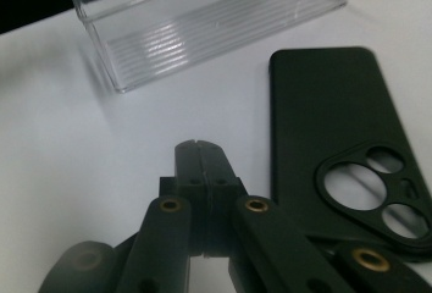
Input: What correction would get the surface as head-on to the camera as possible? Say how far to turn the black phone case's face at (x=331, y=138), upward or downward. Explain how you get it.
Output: Normal (right, down, forward): (-0.08, -0.59, -0.80)
Result: turn it 39° downward
